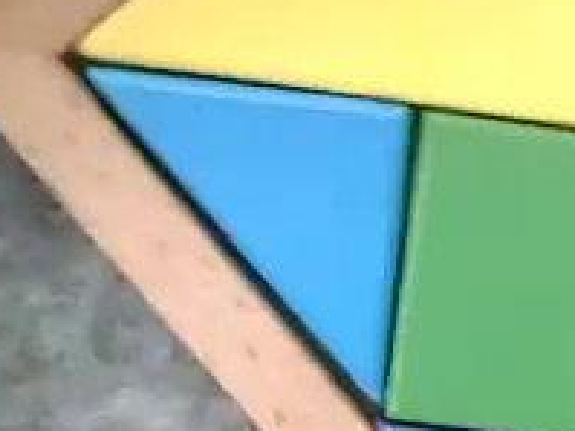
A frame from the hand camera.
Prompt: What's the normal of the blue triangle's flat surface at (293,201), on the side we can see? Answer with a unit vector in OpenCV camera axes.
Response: (-0.11, 0.18, -0.98)

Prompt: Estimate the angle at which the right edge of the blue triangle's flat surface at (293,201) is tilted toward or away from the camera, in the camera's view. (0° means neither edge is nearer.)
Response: 6° toward

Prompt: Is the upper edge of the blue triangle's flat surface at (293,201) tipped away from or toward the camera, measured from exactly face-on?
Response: toward

